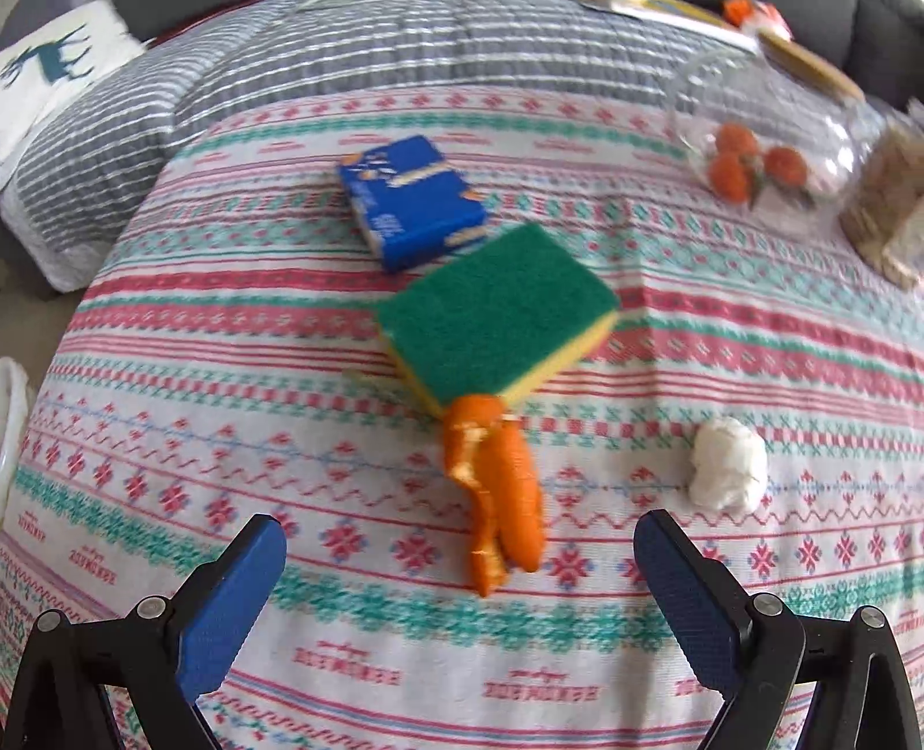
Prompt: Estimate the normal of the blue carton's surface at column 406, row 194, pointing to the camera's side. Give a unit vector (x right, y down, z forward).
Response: (-0.01, -0.46, -0.89)

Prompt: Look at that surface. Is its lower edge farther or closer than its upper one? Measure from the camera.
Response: closer

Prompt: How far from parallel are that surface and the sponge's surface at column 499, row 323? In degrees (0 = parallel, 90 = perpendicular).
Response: 2°

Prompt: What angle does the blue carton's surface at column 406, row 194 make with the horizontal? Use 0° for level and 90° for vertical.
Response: 1°

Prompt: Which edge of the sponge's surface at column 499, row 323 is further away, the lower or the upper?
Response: upper

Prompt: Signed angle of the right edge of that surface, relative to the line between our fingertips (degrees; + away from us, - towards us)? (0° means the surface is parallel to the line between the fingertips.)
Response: -1

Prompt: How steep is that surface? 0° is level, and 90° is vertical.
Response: 2°

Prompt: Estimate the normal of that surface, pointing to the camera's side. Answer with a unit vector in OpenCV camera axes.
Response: (-0.02, -0.44, -0.90)

